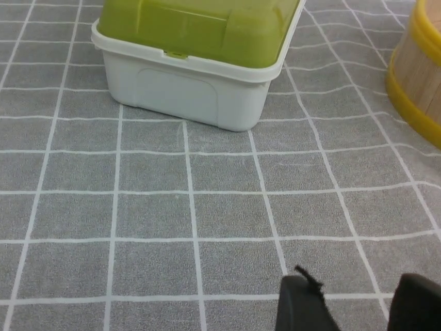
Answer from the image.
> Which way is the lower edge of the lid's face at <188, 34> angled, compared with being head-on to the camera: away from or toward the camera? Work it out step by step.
Normal (right, down, forward): x=-0.20, y=0.46, z=-0.86
Result: away from the camera
